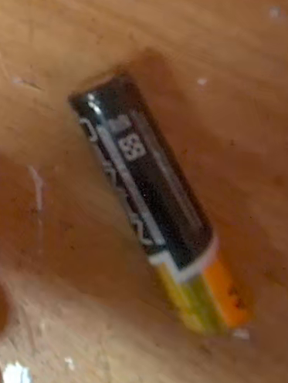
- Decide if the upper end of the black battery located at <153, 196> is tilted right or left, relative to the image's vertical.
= left
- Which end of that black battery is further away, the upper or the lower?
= lower
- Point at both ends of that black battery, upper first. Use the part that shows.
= <95, 81> and <223, 334>
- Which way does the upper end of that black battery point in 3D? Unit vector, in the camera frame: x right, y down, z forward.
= (-0.39, -0.88, -0.27)
